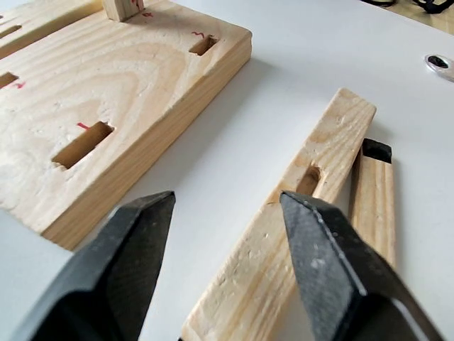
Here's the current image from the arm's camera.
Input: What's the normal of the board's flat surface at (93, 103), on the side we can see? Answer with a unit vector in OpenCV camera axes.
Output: x=0.06, y=-0.53, z=-0.84
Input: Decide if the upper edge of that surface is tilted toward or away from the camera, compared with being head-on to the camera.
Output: Away
